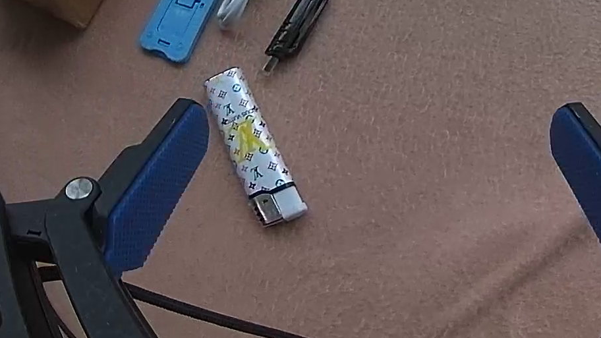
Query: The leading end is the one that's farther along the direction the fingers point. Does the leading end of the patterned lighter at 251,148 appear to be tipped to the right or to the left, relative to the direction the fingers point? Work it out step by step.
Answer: Ends: upper 219,73; lower 288,221
Axis, lower to upper (right, down, forward): (-0.44, -0.86, 0.24)
Fingers: (0.16, -0.65, 0.74)
Result: left
